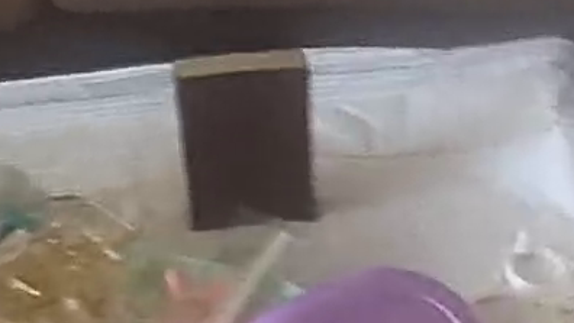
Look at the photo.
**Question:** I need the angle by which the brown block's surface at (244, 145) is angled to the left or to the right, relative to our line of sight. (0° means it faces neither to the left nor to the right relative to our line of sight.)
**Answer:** 7° right

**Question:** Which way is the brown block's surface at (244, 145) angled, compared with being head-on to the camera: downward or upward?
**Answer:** down

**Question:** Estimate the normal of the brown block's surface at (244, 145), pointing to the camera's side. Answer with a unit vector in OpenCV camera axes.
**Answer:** x=0.14, y=0.47, z=-0.87

